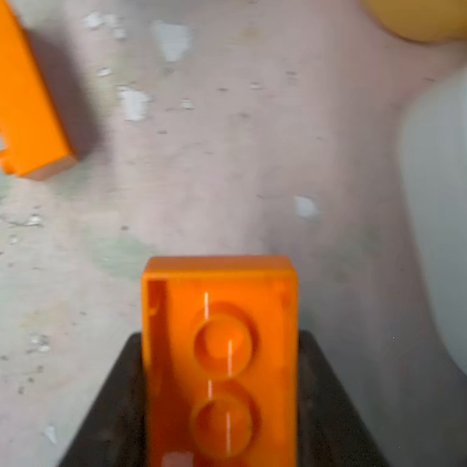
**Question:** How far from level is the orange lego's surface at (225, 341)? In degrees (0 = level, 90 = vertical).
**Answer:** 14 deg

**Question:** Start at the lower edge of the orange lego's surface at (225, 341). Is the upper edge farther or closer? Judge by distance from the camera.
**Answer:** closer

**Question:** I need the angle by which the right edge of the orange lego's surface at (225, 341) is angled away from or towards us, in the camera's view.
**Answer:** away from us by 4 deg

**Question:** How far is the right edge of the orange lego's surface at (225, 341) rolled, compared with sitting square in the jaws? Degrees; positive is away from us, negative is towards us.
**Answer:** 2

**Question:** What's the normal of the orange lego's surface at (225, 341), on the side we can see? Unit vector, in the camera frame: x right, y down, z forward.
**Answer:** (0.09, 0.23, -0.97)

